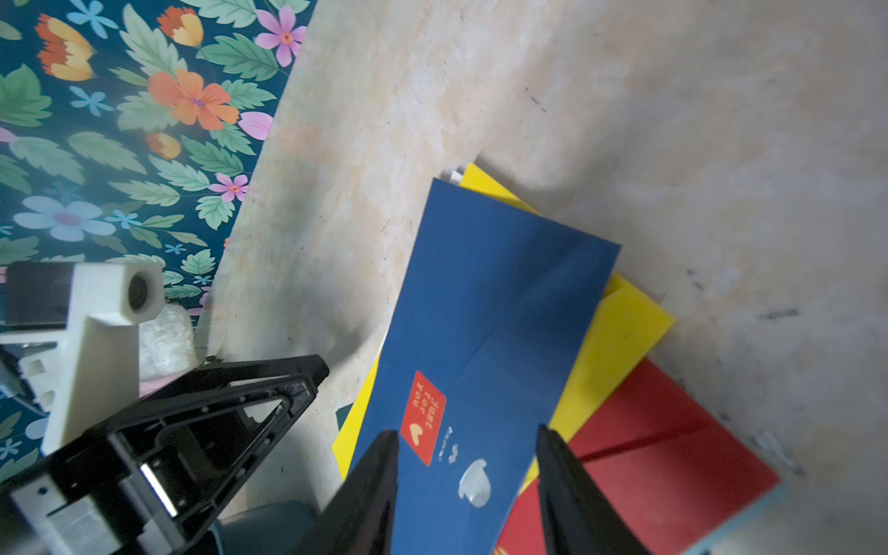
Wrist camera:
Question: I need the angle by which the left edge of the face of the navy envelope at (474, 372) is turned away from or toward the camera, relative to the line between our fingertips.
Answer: 41° away.

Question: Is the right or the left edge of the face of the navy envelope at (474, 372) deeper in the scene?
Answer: Left.

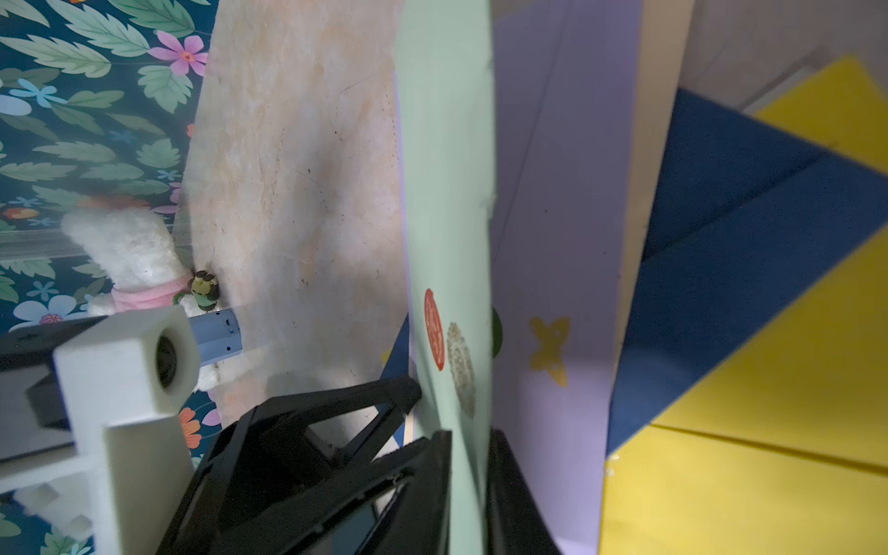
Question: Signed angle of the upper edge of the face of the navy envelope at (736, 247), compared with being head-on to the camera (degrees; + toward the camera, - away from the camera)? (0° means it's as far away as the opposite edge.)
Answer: 4

